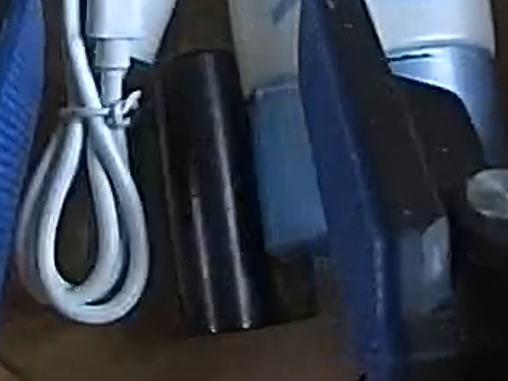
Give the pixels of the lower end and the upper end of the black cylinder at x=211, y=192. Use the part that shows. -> x=229, y=332 and x=194, y=50
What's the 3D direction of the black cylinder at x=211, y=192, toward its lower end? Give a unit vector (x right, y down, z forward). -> x=0.13, y=0.99, z=-0.09
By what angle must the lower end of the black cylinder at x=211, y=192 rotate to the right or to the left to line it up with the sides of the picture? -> Turn it 7 degrees to the left.
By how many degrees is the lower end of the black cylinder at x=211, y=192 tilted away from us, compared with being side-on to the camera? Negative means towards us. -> -6
